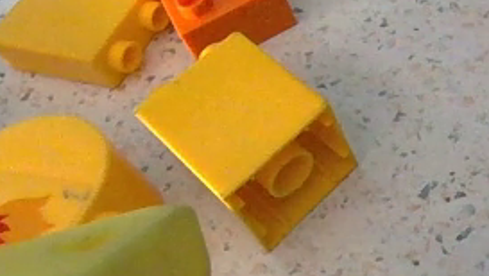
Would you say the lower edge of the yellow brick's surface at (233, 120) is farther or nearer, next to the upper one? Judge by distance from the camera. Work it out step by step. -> Normal (right, down, forward): [-0.35, -0.49, -0.80]
Result: Nearer
